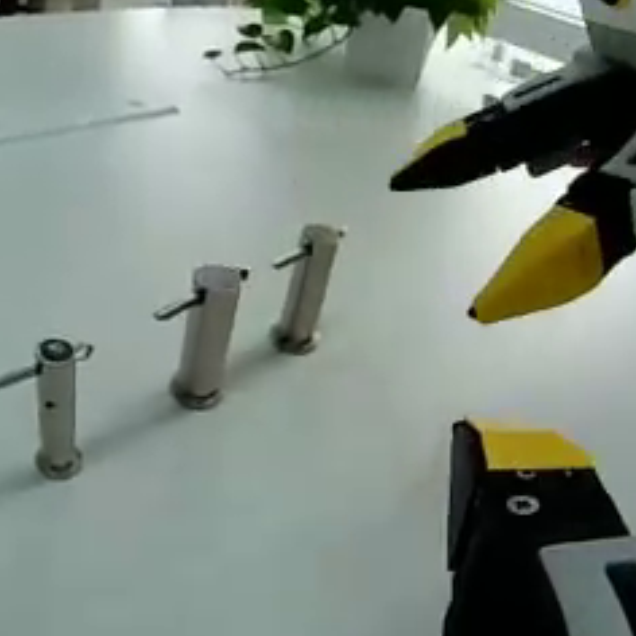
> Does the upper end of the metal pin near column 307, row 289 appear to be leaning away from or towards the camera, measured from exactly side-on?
towards the camera
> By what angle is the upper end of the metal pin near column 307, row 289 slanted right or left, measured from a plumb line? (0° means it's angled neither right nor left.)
2 degrees left
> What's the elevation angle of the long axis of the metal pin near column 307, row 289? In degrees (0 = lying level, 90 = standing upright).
88 degrees
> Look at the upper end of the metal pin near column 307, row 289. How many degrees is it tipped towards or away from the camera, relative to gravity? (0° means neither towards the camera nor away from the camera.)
0 degrees
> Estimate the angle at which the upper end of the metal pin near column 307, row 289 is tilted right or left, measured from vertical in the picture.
14 degrees right
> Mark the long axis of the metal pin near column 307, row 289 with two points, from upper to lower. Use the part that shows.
column 322, row 224 and column 290, row 353
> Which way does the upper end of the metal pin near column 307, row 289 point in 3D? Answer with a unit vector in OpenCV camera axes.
[0.21, -0.78, -0.59]
